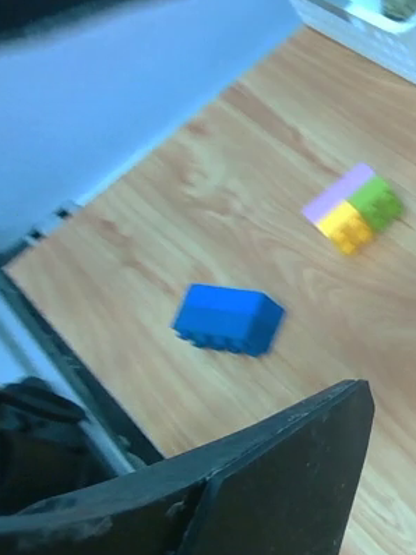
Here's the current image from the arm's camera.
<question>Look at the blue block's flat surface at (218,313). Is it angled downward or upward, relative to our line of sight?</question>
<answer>Up</answer>
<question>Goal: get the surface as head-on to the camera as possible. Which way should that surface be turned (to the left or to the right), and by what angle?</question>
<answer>Turn it 37° right</answer>
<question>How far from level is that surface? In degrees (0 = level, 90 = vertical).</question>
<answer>0°</answer>
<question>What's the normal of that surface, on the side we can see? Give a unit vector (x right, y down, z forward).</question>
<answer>[-0.55, -0.46, -0.70]</answer>
